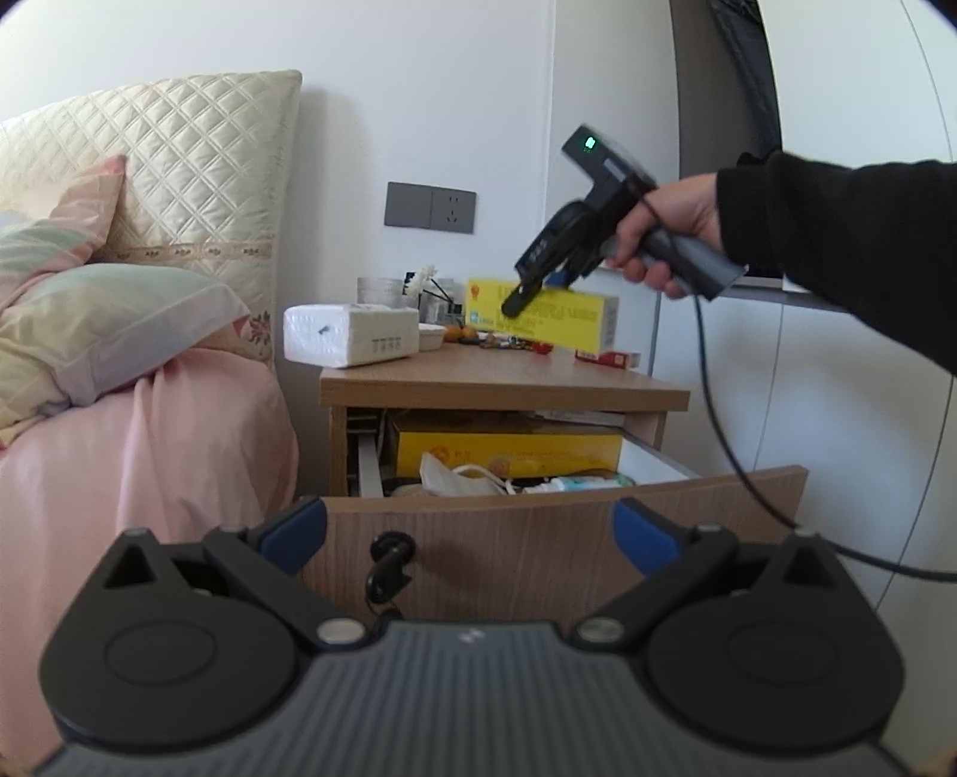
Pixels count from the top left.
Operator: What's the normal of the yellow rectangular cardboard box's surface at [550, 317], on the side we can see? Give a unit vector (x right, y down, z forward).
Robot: (-0.47, 0.26, -0.84)
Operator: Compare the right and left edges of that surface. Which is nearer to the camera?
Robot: the right edge
